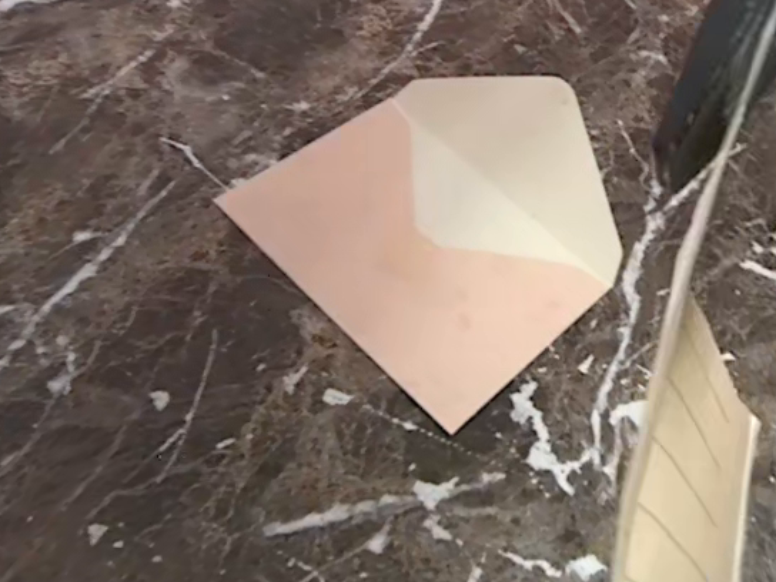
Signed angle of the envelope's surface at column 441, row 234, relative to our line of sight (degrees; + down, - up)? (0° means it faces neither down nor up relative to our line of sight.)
-41
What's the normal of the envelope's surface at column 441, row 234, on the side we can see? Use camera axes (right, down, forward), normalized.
(0.06, -0.61, -0.79)
